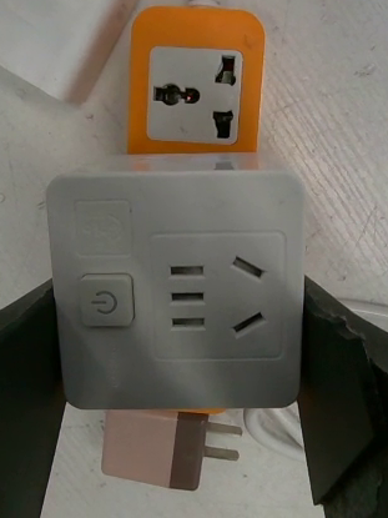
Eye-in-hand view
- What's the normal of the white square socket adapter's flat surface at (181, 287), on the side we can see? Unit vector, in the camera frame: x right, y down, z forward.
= [-0.04, 0.19, -0.98]
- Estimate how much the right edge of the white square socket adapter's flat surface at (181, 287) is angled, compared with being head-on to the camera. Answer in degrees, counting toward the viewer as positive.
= 4
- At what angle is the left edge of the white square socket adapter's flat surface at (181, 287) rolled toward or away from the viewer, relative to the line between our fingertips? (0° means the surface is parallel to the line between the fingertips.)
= 1° away from the viewer
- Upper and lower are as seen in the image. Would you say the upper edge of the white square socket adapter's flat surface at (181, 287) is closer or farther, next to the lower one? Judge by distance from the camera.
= closer
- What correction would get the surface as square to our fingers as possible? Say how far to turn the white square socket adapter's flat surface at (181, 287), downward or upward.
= turn it 43° downward
